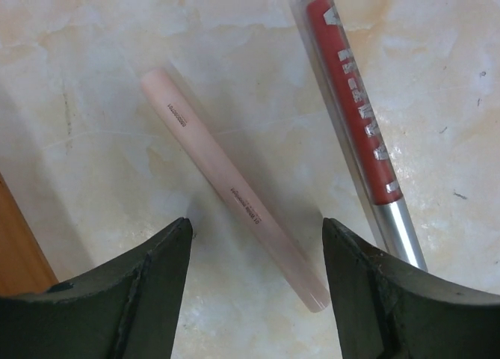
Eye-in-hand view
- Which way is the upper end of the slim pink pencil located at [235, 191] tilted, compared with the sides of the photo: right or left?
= Left
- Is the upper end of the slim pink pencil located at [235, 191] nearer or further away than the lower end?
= Nearer
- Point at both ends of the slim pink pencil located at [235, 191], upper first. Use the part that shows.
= [144, 75] and [325, 307]
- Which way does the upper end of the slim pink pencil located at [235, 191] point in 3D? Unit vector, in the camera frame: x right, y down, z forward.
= (-0.60, -0.79, -0.14)
